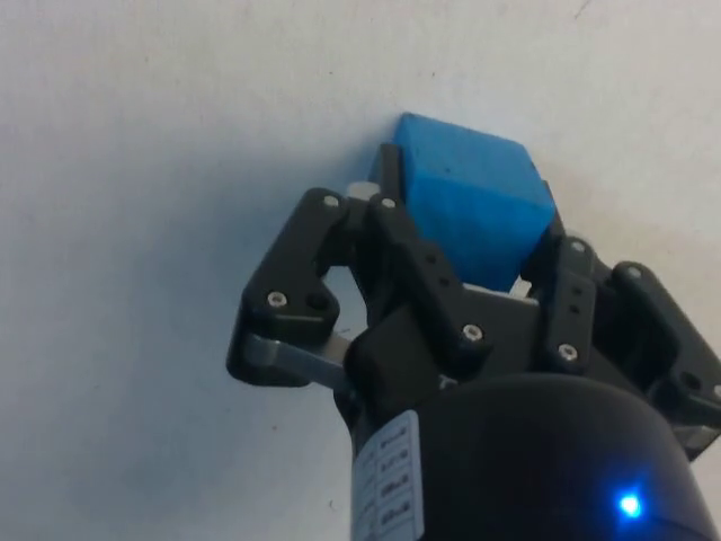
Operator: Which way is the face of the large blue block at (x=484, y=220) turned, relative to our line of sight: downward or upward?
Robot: Downward.
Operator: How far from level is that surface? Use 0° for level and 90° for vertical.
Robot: 12°.
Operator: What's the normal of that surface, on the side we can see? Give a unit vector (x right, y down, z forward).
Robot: (-0.09, 0.70, -0.71)
